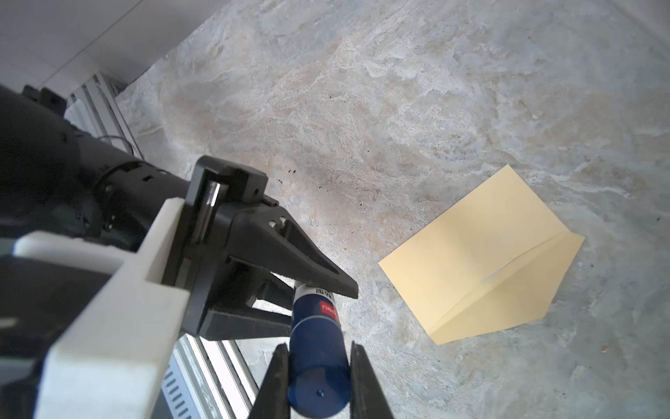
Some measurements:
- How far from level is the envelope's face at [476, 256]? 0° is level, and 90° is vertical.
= 1°
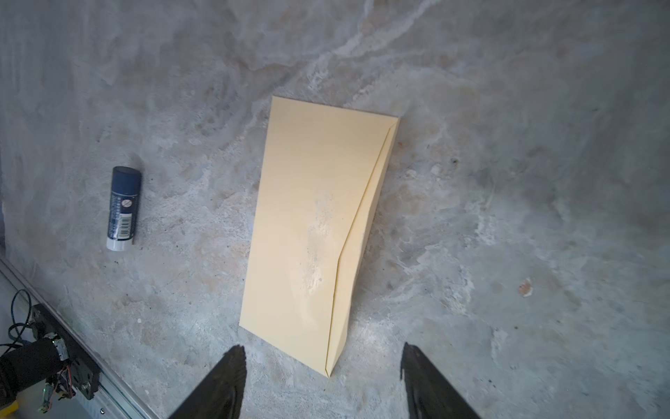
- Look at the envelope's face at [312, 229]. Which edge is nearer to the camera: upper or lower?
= upper
